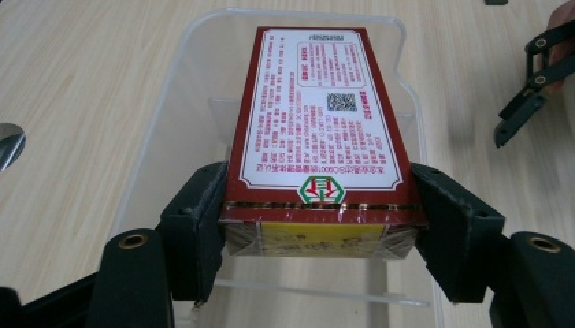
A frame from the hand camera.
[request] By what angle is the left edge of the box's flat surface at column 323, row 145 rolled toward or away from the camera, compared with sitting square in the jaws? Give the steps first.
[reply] Normal (right, down, forward): (-0.01, -0.61, -0.79)
Line between the fingertips: (1.00, 0.01, -0.01)
Result: 0°
